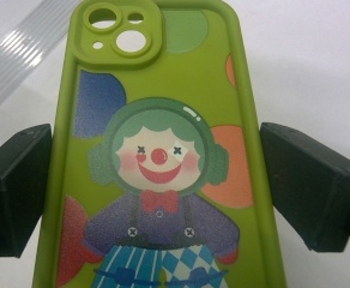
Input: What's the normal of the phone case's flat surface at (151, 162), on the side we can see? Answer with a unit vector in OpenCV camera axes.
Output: x=0.12, y=-0.37, z=-0.92
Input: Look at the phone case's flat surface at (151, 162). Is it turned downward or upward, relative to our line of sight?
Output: Upward.
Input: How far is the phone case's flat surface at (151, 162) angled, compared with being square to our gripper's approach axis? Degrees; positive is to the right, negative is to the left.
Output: -2
